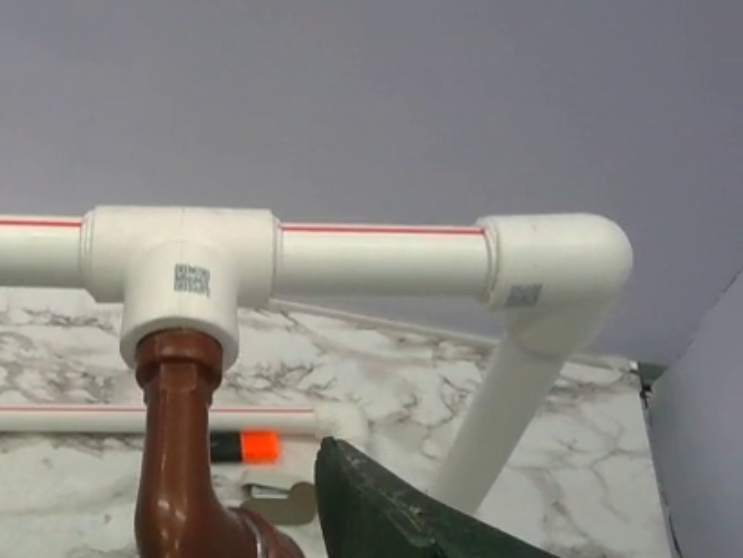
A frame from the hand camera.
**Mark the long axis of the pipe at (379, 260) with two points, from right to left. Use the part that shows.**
(490, 261) and (274, 260)

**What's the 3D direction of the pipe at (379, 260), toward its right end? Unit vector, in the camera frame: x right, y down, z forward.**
(0.96, 0.02, 0.27)

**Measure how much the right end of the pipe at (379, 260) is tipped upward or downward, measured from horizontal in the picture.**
0 degrees.

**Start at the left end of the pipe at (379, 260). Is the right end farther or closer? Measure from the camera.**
Farther.

